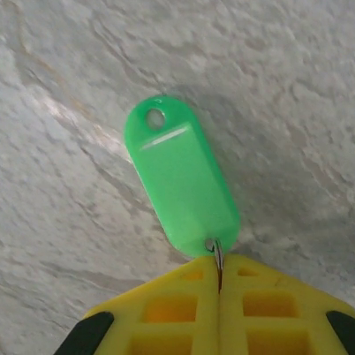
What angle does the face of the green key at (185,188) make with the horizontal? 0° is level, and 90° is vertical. 5°
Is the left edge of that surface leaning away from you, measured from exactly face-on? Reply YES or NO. YES
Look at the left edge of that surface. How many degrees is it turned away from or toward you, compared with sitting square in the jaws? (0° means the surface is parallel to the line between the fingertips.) Away by 5°
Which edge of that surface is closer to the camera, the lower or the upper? Upper
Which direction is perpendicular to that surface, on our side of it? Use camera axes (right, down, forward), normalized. [-0.19, 0.25, -0.95]
